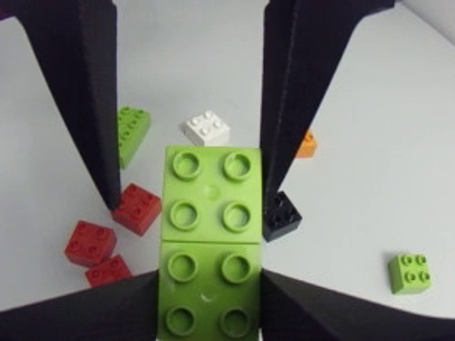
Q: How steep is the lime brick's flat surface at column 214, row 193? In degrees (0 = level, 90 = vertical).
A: 21 degrees.
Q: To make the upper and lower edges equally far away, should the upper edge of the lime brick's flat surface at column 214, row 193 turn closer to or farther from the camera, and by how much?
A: Turn it closer to the camera by 15 degrees.
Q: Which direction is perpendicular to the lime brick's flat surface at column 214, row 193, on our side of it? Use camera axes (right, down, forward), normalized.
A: (0.02, -0.32, -0.95)
